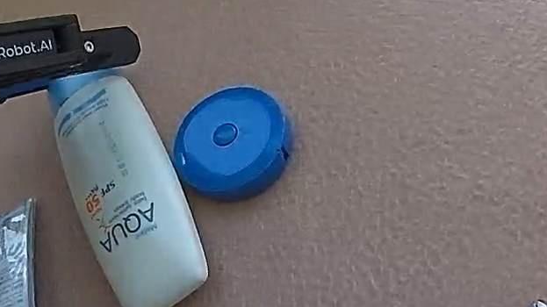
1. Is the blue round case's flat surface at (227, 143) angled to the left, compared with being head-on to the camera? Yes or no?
yes
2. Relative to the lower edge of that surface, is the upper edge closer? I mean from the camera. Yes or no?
no
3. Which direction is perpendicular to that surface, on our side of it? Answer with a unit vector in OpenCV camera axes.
(-0.32, -0.46, -0.83)
